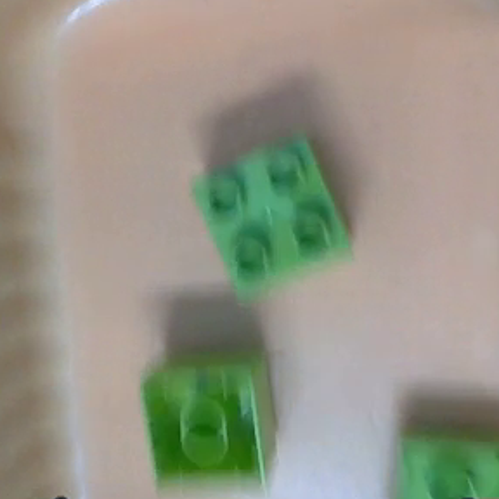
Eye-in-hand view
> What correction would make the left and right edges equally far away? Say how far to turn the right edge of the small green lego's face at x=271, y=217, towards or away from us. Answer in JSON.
{"turn": "away", "degrees": 7}
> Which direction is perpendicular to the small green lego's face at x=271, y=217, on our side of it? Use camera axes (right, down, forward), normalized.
(-0.15, 0.14, -0.98)
